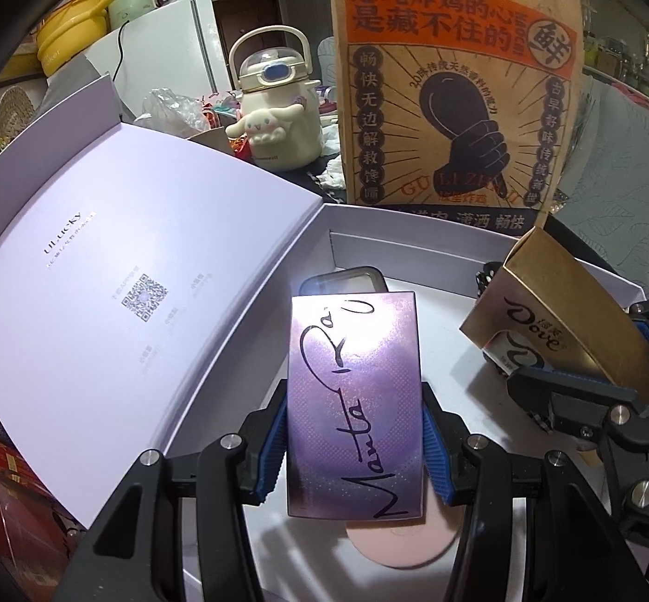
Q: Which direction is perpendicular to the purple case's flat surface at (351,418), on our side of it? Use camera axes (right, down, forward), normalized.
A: (-0.15, -0.35, -0.93)
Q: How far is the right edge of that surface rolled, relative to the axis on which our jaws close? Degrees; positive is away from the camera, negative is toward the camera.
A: -4
